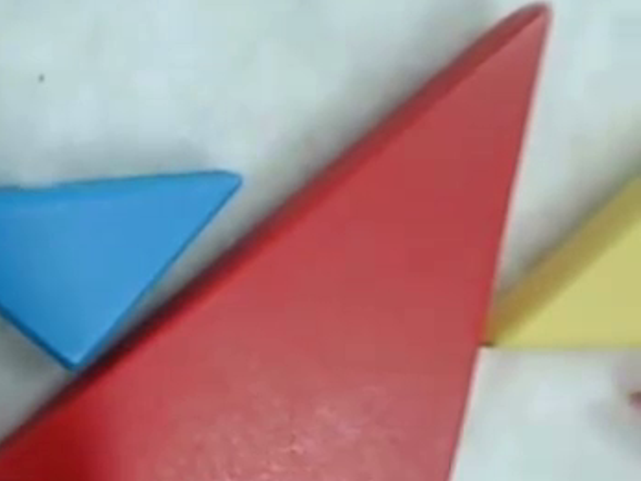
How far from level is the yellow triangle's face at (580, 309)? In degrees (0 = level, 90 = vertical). 2°
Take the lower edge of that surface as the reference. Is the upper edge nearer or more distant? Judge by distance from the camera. nearer
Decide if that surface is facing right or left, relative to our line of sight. right
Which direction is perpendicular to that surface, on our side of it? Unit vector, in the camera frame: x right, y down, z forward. x=0.36, y=0.15, z=-0.92
